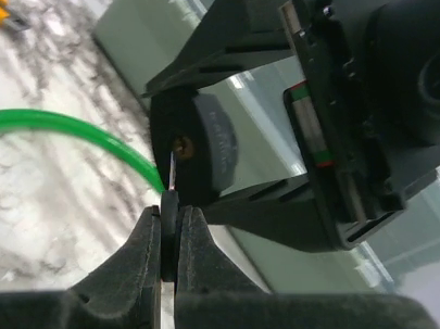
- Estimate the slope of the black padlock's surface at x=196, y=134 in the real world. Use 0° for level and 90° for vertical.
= 88°.
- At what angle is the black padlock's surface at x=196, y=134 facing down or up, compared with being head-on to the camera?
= Down by 4°.
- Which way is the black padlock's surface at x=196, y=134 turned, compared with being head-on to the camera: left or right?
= Left.
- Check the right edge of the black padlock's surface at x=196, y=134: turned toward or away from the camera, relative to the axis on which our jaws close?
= Toward.
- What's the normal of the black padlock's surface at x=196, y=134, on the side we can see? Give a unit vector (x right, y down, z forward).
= (-0.41, 0.13, -0.91)
